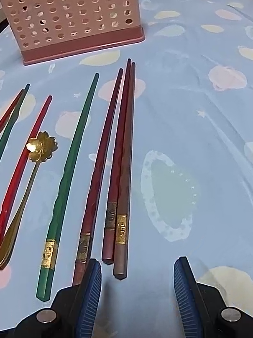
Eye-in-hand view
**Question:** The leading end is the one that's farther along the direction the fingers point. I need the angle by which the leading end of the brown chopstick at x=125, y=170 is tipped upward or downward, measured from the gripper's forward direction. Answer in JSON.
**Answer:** {"direction": "up", "degrees": 44}

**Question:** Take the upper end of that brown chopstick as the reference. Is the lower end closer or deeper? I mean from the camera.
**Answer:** Closer

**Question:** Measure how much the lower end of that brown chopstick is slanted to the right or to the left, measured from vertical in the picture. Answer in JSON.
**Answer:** {"direction": "left", "degrees": 4}

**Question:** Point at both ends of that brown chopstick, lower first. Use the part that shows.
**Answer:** x=119, y=279 and x=133, y=62

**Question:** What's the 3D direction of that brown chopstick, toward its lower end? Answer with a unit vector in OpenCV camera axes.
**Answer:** (-0.05, 0.78, -0.62)

